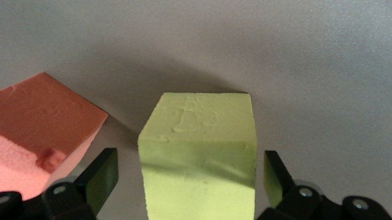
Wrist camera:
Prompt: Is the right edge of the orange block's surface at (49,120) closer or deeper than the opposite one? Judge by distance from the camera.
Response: Deeper

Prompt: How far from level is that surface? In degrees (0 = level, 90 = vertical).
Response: 90 deg

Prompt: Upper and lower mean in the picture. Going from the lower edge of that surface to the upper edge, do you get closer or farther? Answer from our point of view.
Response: Farther

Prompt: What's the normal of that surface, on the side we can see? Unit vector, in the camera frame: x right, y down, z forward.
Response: (0.56, -0.69, -0.45)

